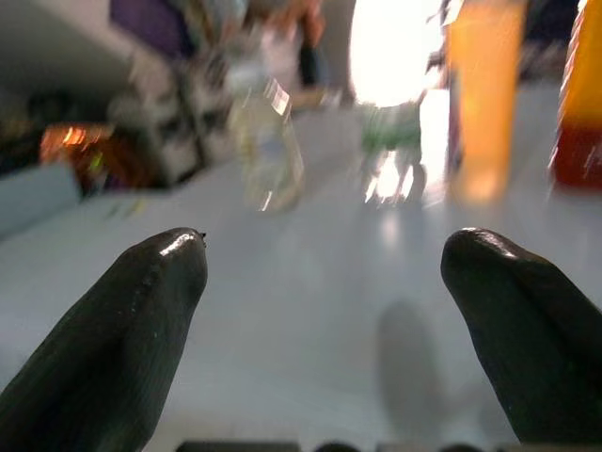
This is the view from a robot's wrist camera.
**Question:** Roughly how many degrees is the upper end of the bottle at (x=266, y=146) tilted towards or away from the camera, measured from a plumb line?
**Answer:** Away by 3°.

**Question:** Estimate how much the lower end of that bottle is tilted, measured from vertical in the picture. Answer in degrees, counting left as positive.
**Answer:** -10

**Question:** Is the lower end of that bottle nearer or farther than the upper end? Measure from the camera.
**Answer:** Farther.

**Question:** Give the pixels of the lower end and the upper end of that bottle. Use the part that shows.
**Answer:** (x=277, y=210) and (x=254, y=77)

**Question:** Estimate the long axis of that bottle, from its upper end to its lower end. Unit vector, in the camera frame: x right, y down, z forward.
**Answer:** (0.14, 0.91, 0.39)

